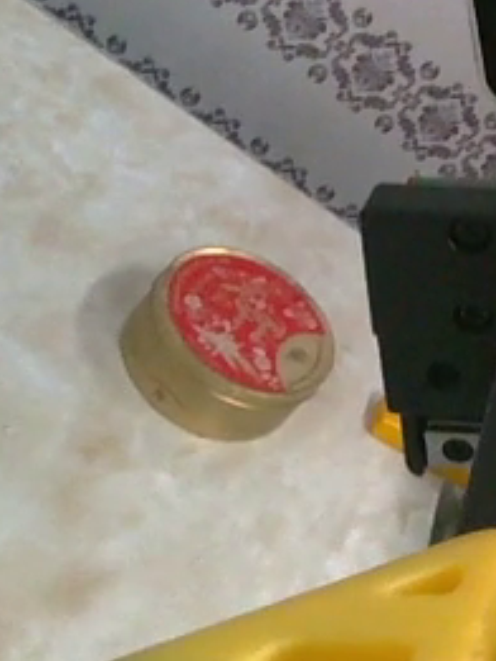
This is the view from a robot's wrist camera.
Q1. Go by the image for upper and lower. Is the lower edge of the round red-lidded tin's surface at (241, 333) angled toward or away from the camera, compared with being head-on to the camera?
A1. toward the camera

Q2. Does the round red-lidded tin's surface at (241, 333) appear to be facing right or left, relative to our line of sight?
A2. right

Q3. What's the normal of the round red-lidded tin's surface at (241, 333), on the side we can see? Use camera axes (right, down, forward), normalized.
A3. (0.49, -0.59, -0.64)

